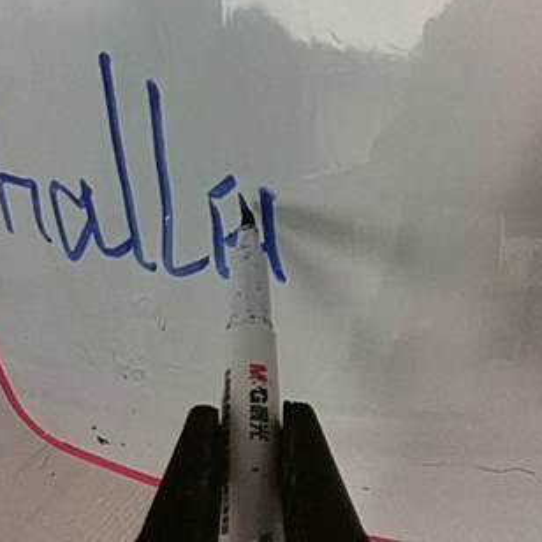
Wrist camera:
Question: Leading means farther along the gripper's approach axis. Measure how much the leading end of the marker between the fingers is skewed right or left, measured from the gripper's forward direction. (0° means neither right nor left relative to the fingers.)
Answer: left by 1 degree

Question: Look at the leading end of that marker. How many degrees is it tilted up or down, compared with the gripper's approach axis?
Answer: down by 1 degree

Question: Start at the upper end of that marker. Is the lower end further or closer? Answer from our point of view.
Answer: closer

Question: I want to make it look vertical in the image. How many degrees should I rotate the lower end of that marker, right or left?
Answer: turn it left by 1 degree

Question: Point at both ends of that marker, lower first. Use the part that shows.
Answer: (253,541) and (248,196)

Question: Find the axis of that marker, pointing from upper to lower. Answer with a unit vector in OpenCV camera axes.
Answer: [0.04, 0.64, -0.77]

